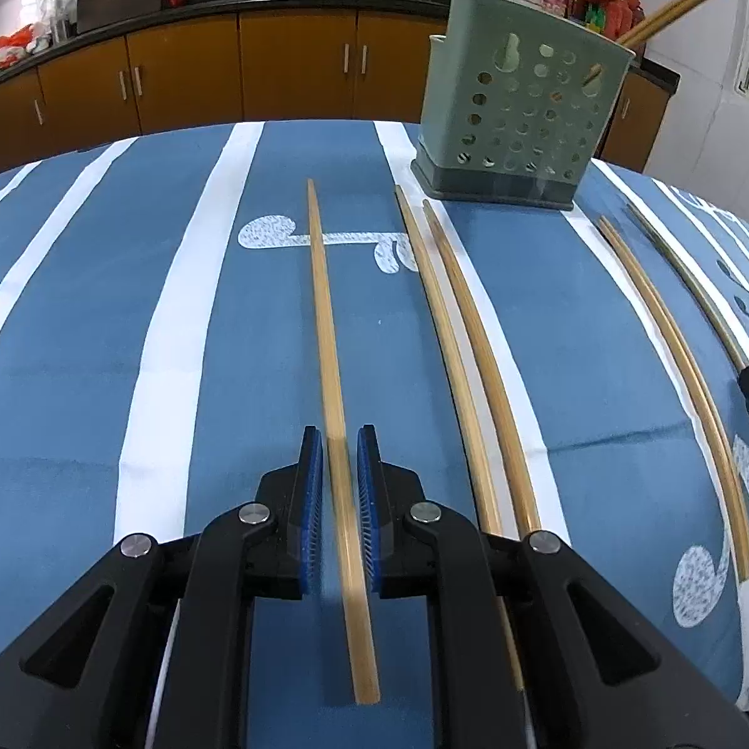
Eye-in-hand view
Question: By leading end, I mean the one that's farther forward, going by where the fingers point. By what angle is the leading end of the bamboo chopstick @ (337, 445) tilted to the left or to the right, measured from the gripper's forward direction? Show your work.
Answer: Ends: upper (310, 179); lower (368, 705)
Axis, lower to upper (right, down, forward): [-0.15, -0.83, 0.53]
Fingers: [-0.10, -0.35, 0.93]
Result: Left by 7°.

